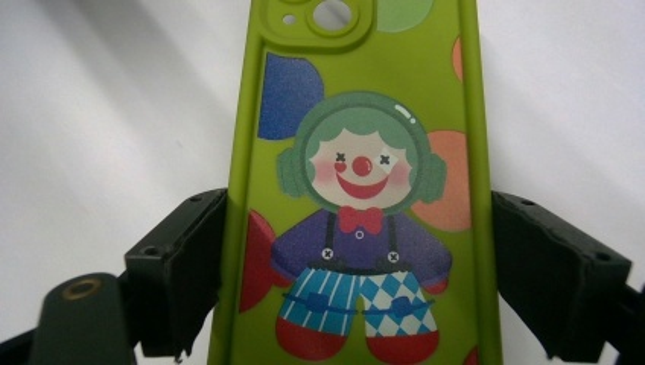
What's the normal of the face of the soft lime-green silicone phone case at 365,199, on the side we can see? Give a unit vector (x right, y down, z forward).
(-0.02, -0.24, -0.97)

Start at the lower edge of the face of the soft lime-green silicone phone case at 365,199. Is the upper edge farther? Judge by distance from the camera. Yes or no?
Yes.

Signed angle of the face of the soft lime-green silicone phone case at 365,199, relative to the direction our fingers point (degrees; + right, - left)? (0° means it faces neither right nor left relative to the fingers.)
-2

